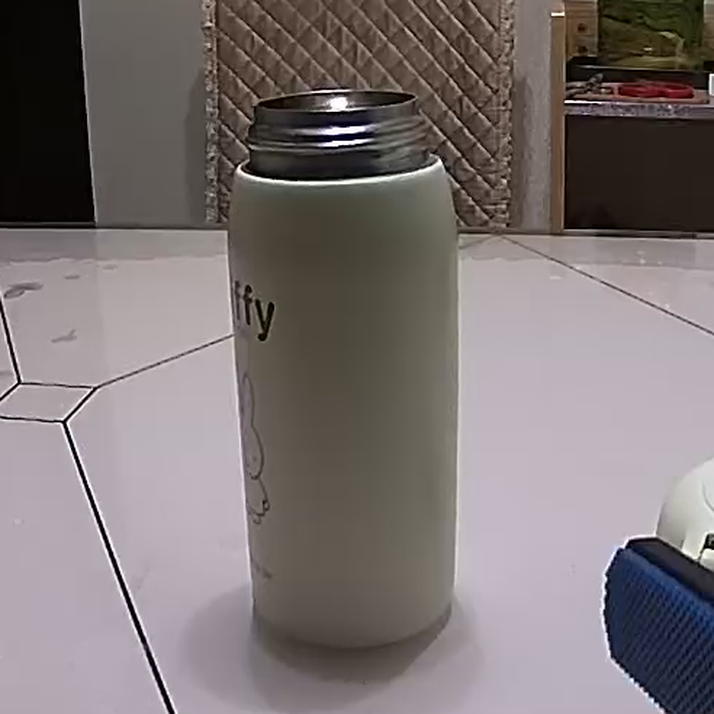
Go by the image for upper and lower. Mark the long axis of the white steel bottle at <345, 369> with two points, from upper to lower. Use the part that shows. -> <332, 90> and <353, 647>
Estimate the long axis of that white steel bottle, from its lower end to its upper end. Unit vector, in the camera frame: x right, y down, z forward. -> x=-0.03, y=-0.94, z=-0.33
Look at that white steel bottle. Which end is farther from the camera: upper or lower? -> lower
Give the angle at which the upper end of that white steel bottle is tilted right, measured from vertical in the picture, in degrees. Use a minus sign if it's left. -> -2
